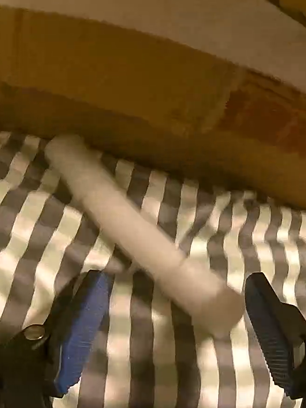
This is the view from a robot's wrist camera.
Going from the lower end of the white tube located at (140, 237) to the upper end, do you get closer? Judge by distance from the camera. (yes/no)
no
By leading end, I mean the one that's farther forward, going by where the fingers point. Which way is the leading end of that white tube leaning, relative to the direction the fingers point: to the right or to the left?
left
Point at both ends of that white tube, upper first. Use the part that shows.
(52, 140) and (232, 328)
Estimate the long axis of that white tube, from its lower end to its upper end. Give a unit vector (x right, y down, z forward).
x=-0.68, y=-0.68, z=0.26
